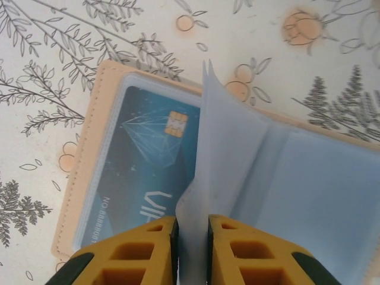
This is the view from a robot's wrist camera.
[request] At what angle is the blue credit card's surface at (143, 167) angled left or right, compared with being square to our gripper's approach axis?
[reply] 6 deg left
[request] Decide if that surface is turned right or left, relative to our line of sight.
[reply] Left
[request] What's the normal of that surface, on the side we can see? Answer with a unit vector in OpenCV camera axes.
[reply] x=-0.11, y=0.06, z=-0.99
